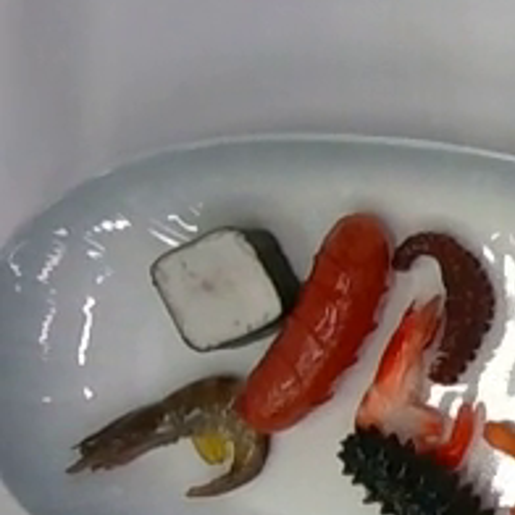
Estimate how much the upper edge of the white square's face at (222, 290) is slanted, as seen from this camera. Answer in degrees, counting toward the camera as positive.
1

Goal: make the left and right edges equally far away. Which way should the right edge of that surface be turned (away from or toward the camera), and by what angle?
turn it 29 degrees away from the camera

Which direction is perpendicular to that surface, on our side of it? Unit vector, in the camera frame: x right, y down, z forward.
(-0.46, -0.01, -0.89)

